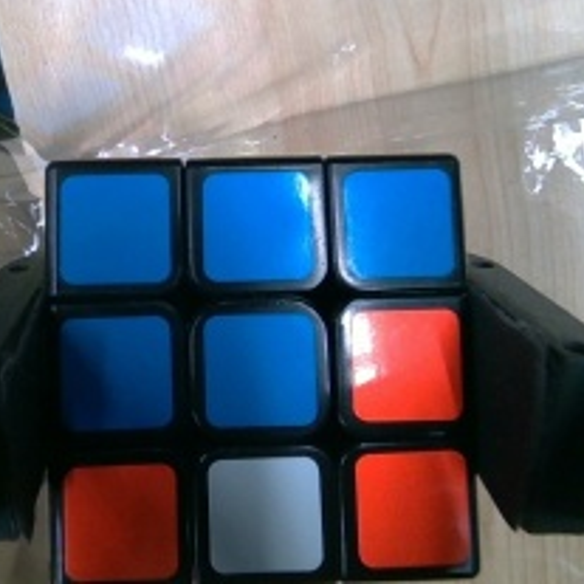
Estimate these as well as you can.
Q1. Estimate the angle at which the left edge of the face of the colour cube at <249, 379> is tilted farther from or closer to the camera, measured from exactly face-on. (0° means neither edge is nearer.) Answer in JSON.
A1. {"direction": "closer", "degrees": 6}

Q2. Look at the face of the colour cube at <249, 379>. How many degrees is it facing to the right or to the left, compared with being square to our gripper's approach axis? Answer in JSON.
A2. {"direction": "none", "degrees": 0}

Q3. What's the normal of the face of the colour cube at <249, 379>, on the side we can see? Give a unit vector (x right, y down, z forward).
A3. (0.17, -0.05, -0.98)

